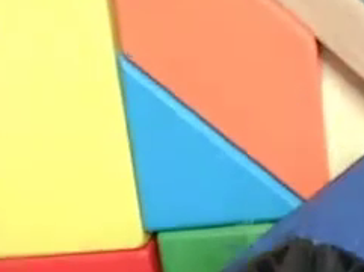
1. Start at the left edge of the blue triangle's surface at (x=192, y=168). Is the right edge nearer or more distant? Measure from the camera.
Nearer.
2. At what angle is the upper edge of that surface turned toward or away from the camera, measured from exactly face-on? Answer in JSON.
{"direction": "toward", "degrees": 16}
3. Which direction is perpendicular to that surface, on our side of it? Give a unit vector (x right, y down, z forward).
(-0.24, 0.23, -0.94)
